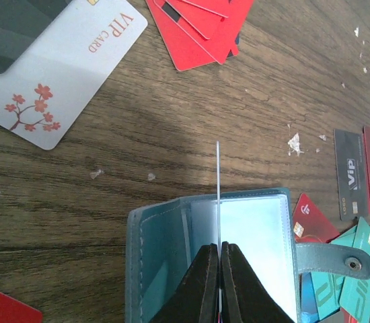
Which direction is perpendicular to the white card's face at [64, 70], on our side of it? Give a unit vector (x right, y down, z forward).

[0.51, -0.11, -0.85]

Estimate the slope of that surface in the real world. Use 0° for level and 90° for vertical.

1 degree

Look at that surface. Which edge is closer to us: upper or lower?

the lower edge

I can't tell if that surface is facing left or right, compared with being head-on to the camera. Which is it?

right

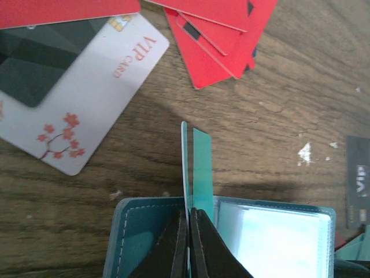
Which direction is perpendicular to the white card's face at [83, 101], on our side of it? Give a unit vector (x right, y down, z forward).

[0.48, -0.06, -0.87]

